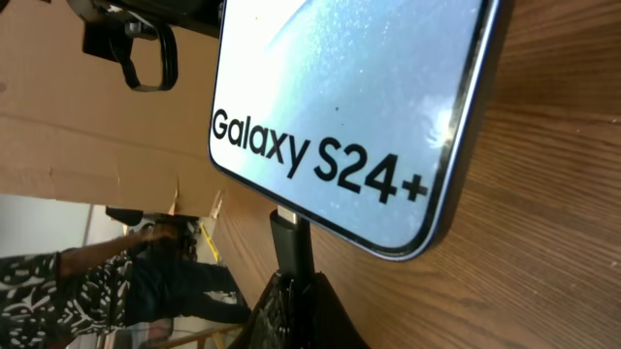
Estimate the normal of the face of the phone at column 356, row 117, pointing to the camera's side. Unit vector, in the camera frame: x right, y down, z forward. (-0.69, 0.00, -0.73)
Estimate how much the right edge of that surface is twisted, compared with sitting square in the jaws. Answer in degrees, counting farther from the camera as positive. -44
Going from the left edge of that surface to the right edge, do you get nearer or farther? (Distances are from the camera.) nearer
